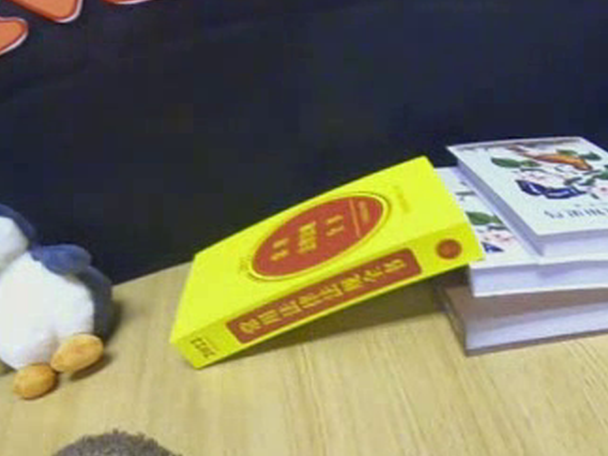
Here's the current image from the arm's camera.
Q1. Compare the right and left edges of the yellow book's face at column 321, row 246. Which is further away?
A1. left

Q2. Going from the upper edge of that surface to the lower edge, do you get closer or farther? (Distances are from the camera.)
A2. closer

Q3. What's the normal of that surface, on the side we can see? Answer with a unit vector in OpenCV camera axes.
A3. (-0.51, -0.78, -0.37)

